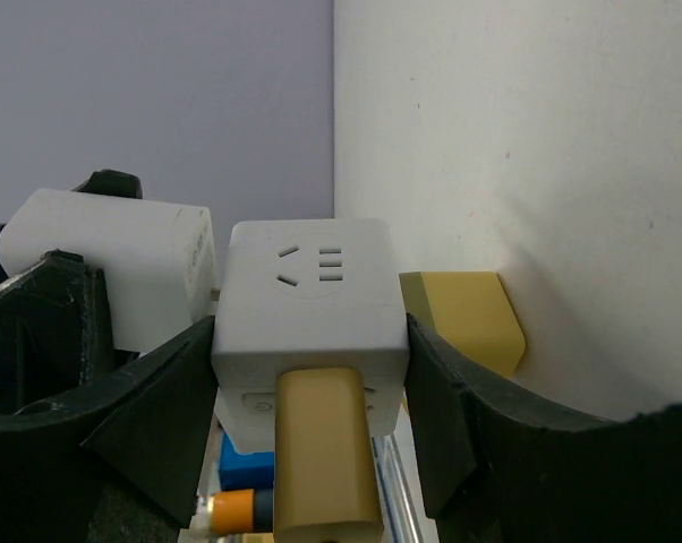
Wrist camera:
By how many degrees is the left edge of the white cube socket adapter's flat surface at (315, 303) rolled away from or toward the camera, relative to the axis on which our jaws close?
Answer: 1 deg toward the camera
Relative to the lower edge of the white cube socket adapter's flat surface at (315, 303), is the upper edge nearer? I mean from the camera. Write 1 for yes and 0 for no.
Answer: 0
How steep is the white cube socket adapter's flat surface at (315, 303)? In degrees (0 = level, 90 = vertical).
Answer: 89 deg
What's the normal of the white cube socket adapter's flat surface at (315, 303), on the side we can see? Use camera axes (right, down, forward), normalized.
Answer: (0.03, -0.66, -0.75)
